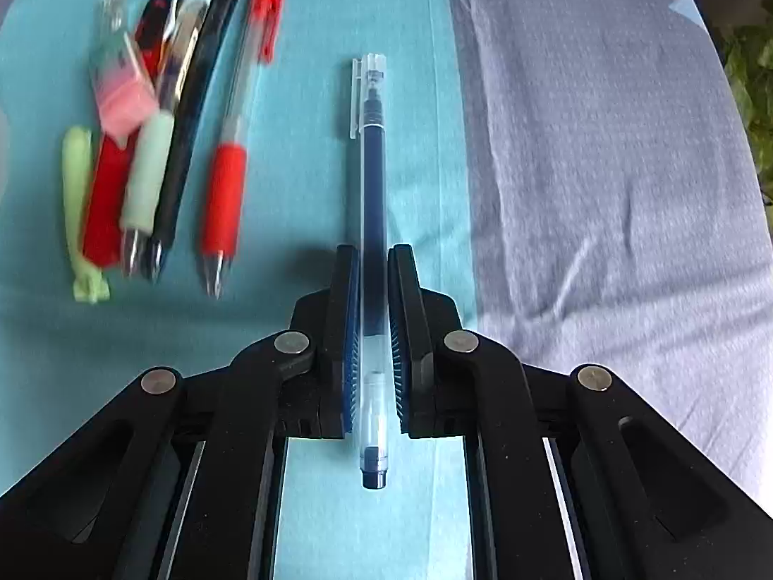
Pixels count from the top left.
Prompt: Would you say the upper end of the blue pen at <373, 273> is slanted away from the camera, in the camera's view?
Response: yes

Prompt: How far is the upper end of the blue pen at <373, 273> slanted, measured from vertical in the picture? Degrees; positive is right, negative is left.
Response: -1

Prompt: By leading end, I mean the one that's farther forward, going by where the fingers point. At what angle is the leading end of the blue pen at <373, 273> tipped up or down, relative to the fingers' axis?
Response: up by 50°

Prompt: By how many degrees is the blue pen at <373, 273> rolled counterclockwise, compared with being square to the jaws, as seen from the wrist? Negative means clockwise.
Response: 2

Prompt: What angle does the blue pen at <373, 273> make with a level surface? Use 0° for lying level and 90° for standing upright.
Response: 0°

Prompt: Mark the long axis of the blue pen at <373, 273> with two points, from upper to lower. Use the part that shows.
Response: <368, 53> and <378, 489>

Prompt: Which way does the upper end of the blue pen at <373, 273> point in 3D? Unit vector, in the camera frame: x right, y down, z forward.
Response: (-0.03, -0.99, 0.10)

